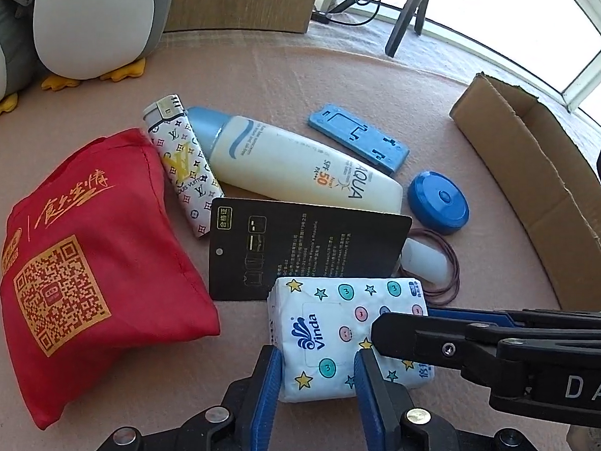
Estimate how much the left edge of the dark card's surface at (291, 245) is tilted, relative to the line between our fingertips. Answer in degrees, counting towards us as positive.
13

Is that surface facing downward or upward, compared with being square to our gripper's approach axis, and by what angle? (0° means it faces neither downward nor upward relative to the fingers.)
Down by 11°

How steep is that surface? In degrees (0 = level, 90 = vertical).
50°

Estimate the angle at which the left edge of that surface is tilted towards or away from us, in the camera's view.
Towards by 9°

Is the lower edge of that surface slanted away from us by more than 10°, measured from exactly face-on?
Yes

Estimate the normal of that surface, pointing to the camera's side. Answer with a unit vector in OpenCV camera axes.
(0.18, 0.30, -0.94)

